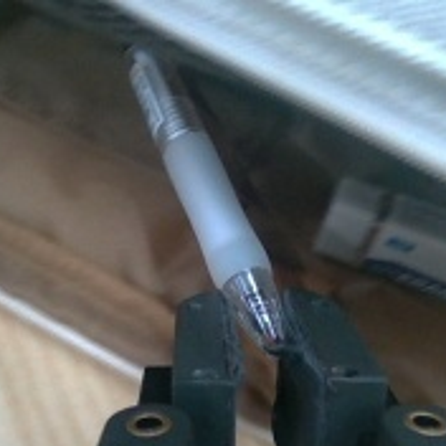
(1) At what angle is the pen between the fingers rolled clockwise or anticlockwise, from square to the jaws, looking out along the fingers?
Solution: 27° anticlockwise.
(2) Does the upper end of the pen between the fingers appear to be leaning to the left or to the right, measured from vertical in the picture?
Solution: Left.
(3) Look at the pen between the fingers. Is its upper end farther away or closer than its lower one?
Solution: Farther away.
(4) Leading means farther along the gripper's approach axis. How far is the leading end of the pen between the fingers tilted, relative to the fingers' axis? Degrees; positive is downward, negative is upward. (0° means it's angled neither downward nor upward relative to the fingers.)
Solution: -48
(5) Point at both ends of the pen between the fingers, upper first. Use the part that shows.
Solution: (138, 48) and (277, 348)
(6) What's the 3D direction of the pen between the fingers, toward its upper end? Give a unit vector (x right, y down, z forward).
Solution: [-0.37, -0.78, 0.50]
